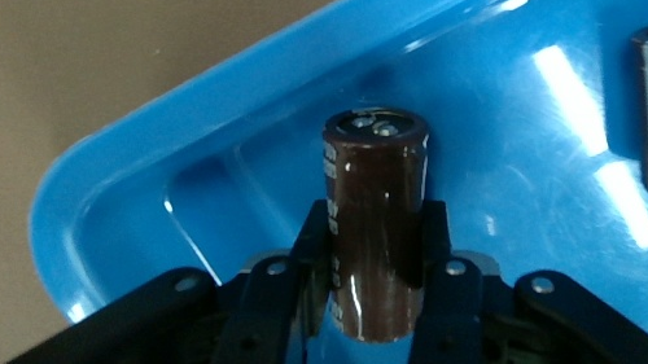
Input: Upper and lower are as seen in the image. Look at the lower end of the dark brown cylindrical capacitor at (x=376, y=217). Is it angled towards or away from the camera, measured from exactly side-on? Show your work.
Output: Ends: lower (x=377, y=341); upper (x=375, y=108)
Axis, upper to lower (right, down, forward): [0.05, 0.91, 0.41]
Result: Away from the camera.
